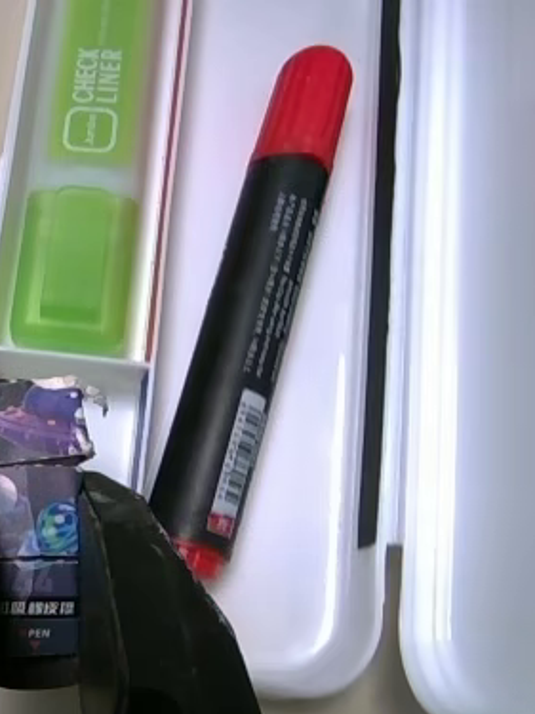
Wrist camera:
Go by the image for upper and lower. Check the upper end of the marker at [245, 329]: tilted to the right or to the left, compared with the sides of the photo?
right
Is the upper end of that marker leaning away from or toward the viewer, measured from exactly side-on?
away
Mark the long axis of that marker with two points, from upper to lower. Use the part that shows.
[324, 47] and [176, 571]
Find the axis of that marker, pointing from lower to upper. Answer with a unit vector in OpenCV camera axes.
(0.22, -0.90, 0.37)
